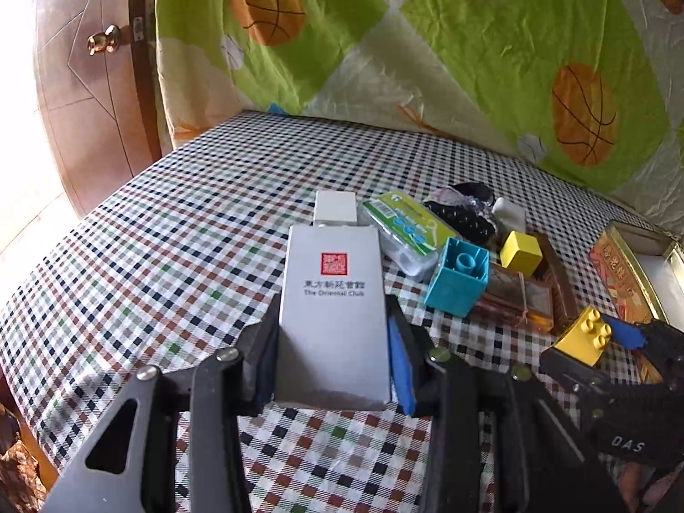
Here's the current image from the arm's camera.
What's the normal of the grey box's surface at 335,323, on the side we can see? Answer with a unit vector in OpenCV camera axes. (0.06, -0.52, -0.85)
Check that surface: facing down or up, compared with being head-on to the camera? Up.
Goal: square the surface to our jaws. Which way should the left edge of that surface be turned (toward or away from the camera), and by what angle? Turn it 1° away from the camera.
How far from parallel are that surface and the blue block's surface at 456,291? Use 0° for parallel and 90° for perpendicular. 79°.
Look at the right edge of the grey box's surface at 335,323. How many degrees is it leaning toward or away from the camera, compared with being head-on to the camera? 2° away.
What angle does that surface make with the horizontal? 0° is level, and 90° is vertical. 12°.
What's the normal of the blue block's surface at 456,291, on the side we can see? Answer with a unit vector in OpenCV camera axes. (-0.41, 0.64, -0.65)
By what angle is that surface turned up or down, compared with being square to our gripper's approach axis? 25° down.
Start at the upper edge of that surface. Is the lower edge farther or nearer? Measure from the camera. Farther.
